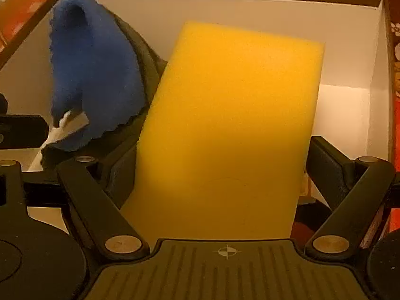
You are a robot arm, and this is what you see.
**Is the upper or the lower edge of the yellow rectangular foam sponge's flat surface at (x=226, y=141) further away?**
upper

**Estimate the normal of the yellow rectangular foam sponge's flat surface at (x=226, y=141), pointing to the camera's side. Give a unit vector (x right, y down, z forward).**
[-0.13, -0.25, -0.96]

